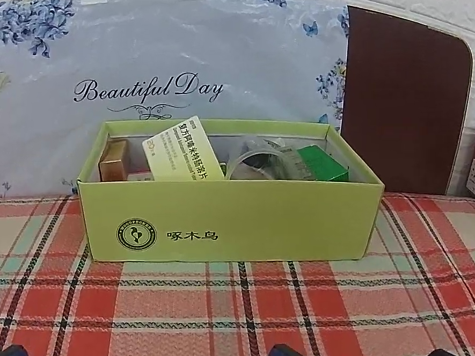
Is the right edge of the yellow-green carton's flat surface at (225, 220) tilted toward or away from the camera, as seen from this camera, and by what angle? away from the camera by 7°
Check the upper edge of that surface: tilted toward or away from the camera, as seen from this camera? toward the camera
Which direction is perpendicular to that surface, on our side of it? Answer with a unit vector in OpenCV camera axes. x=0.13, y=0.48, z=-0.87
